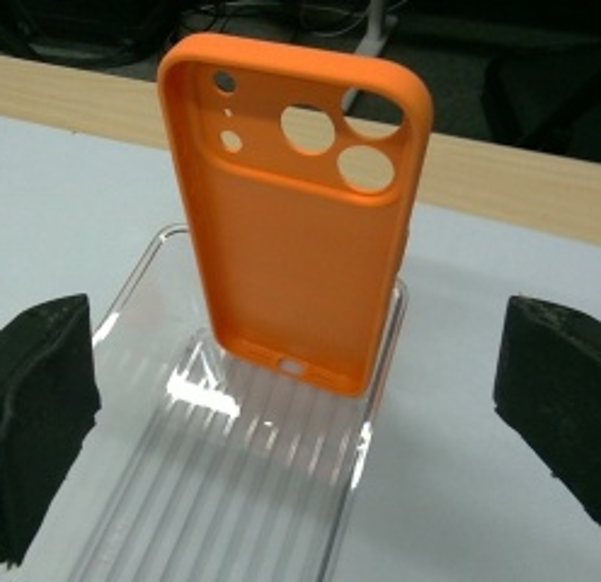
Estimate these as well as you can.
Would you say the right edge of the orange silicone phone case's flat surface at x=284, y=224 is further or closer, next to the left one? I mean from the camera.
Closer
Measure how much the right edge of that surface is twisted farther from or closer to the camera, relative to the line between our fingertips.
Closer to the camera by 24°
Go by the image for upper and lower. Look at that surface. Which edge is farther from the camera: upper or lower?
The lower edge
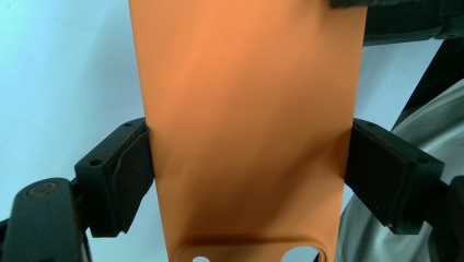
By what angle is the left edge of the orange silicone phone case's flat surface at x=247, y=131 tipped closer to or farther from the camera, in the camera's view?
Closer to the camera by 5°
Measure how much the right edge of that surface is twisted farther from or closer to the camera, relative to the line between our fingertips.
Farther from the camera by 1°
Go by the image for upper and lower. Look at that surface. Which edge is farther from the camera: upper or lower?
The lower edge
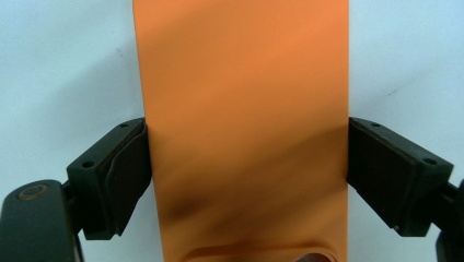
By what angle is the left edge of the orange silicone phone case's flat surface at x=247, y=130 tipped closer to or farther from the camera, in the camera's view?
Closer to the camera by 4°
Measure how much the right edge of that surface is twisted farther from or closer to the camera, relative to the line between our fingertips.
0°
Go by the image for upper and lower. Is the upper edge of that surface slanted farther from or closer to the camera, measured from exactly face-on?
Closer to the camera
